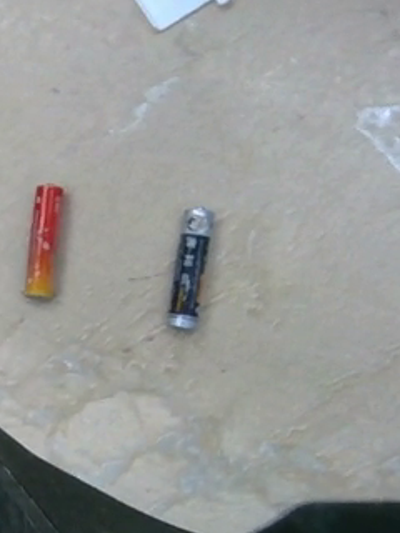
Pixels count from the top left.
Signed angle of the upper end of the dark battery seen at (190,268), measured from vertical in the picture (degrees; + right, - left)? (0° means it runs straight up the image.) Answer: 9
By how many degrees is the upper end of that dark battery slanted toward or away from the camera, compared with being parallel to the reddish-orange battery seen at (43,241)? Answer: 1 deg away
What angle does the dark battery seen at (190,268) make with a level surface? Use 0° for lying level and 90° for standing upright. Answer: 1 deg
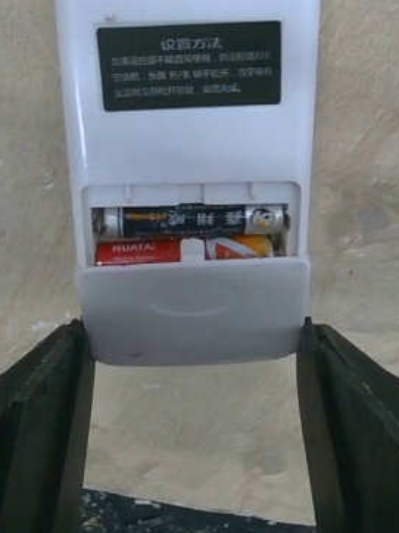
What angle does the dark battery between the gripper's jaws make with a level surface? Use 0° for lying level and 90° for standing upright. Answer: 1 deg
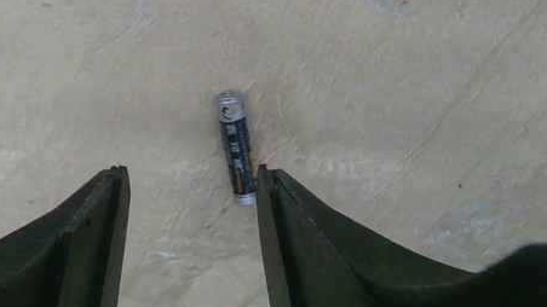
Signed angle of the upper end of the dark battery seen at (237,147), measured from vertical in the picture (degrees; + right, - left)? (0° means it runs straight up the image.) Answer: -9
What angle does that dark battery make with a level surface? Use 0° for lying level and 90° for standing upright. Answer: 1 deg
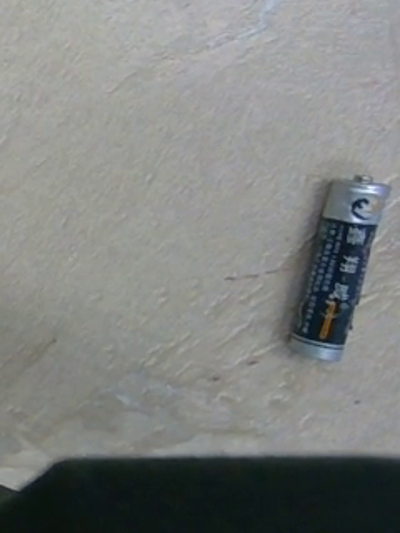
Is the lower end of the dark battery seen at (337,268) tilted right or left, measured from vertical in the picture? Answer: left
